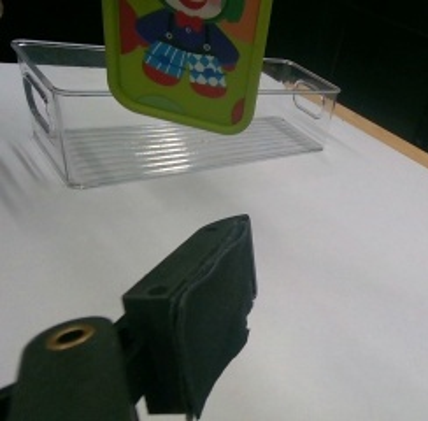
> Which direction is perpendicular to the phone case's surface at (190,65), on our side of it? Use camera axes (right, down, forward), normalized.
(-0.22, 0.59, -0.78)
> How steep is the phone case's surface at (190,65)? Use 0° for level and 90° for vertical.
87 degrees
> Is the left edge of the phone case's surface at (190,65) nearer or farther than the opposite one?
farther
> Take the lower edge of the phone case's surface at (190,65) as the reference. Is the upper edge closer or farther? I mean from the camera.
closer
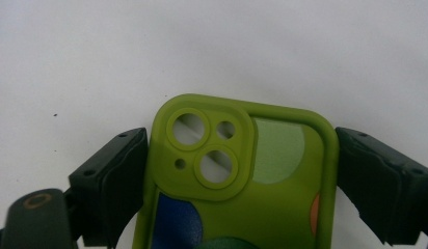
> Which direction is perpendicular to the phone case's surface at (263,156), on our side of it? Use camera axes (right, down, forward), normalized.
(-0.01, -0.11, -0.99)
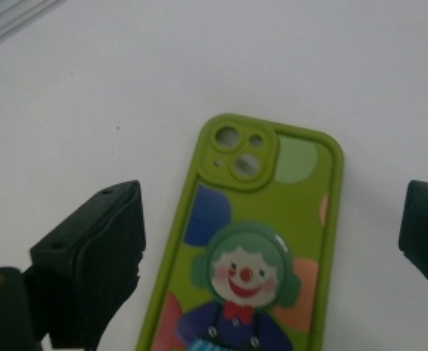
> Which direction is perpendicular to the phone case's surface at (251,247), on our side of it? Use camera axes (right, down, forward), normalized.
(-0.07, -0.35, -0.93)
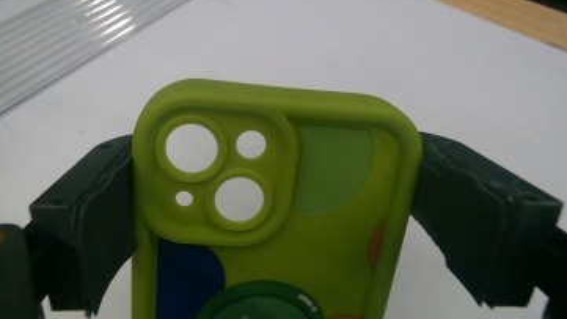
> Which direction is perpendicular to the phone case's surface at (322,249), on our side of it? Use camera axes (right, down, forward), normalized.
(0.13, 0.32, -0.94)
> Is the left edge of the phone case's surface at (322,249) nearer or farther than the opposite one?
nearer
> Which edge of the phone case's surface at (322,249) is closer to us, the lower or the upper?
upper
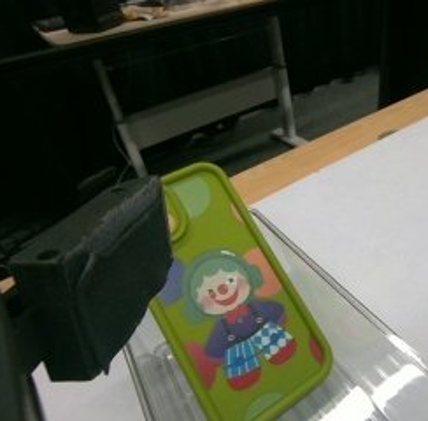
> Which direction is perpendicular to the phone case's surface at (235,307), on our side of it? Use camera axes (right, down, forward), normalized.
(0.04, -0.38, -0.92)
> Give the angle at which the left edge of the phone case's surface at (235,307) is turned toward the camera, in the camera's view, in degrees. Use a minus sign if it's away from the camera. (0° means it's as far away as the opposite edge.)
5
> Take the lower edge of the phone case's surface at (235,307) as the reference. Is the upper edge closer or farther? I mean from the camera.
farther
